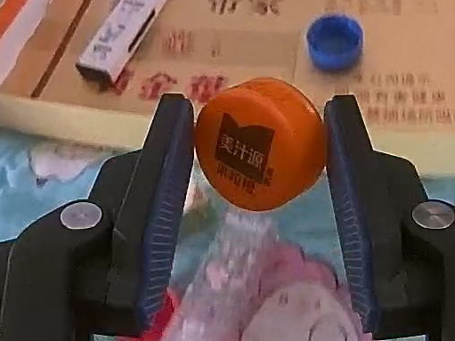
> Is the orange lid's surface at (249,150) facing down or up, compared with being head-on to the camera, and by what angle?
11° down
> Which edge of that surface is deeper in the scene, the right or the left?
left
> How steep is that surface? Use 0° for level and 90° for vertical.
47°
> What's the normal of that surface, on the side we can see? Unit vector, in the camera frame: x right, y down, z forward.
(-0.48, 0.20, -0.86)
